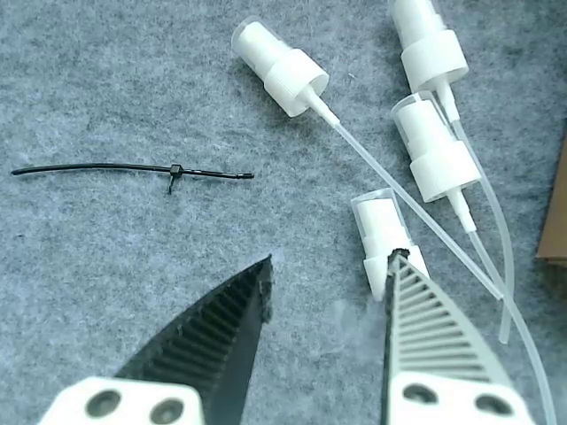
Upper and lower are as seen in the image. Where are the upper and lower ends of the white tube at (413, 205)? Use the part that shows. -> (335, 123) and (502, 297)
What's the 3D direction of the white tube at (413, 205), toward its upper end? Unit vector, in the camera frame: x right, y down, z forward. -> [-0.65, -0.74, 0.16]
